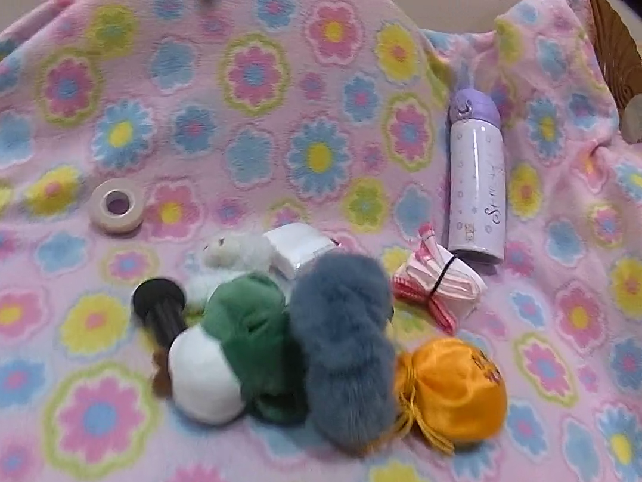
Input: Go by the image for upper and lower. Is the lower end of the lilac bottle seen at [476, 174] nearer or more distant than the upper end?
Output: nearer
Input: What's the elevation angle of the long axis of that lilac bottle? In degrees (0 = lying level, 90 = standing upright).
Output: 47 deg
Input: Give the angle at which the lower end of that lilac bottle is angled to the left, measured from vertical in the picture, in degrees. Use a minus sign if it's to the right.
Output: -2
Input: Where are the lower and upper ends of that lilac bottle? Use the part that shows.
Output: [474, 263] and [469, 87]
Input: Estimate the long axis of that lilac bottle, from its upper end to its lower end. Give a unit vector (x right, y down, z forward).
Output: [-0.12, 0.97, -0.22]
